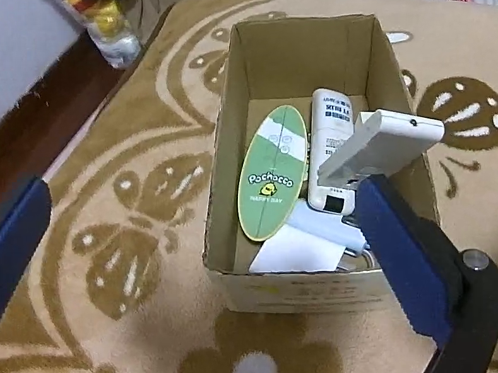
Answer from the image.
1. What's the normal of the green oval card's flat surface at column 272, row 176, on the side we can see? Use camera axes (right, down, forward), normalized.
(-0.12, -0.53, -0.84)
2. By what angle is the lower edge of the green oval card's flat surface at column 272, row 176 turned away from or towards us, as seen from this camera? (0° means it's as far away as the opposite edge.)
Towards by 33 deg
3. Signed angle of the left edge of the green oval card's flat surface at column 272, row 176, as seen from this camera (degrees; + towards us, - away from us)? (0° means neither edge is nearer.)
-5
